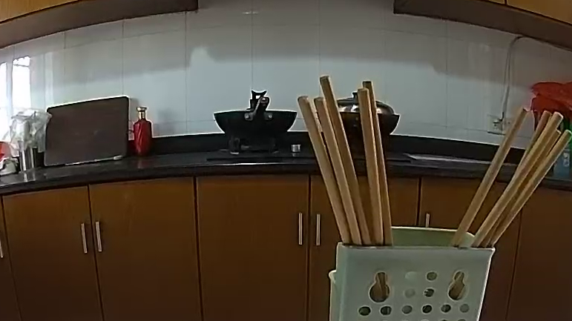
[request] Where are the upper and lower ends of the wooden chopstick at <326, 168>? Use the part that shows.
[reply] <303, 95> and <348, 242>
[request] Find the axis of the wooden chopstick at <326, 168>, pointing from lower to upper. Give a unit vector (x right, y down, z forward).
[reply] x=-0.30, y=-0.85, z=-0.43
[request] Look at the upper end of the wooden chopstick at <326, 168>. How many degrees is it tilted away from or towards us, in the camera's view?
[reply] 29° towards
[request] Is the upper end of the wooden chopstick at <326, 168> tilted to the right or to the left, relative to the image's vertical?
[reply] Left
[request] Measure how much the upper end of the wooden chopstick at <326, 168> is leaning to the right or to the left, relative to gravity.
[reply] 17° left
